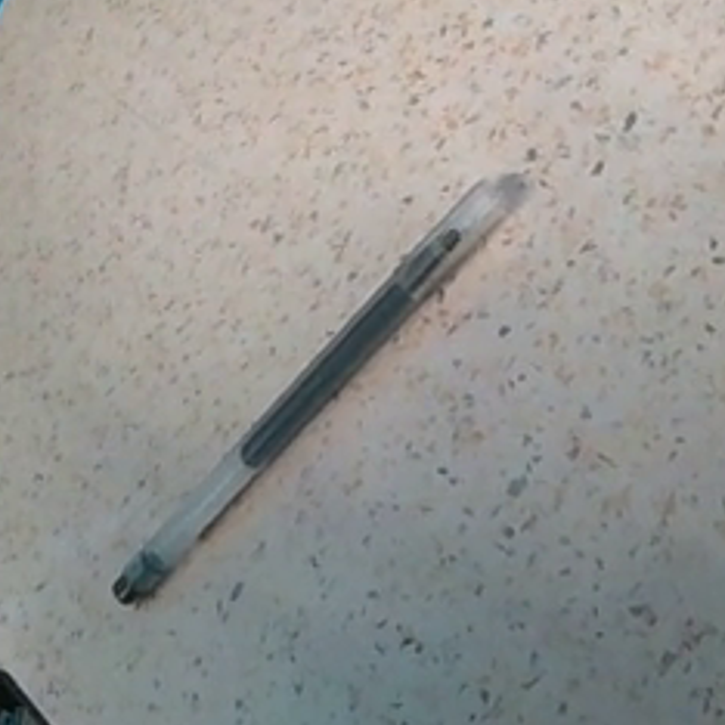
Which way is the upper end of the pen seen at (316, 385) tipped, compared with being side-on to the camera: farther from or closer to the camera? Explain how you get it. Ends: upper (516, 169); lower (119, 600)
Axis, lower to upper (right, down, forward): [0.66, -0.70, -0.27]
Result: closer
